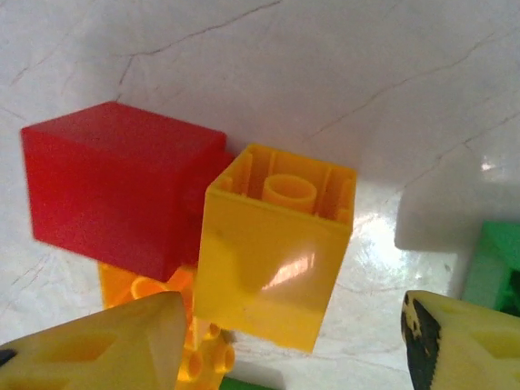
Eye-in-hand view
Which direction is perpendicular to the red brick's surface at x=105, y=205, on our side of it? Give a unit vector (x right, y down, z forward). (-0.25, 0.43, -0.87)
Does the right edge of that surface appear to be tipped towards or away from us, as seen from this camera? towards
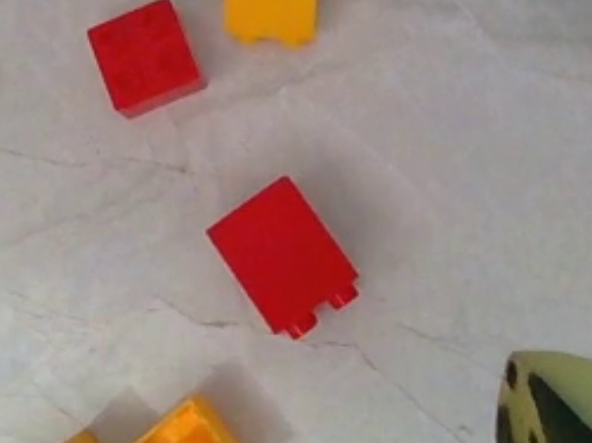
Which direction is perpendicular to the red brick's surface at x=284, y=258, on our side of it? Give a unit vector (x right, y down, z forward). (-0.01, -0.06, -1.00)
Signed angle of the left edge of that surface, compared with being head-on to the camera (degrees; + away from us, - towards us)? 1
